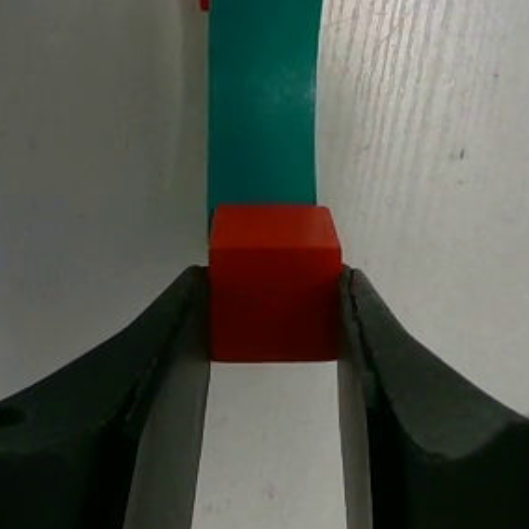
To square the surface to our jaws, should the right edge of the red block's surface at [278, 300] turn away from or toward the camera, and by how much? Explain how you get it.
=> Normal (right, down, forward): [-0.01, 0.36, -0.93]
Line between the fingertips: [1.00, 0.01, -0.06]
Result: turn it 3 degrees toward the camera
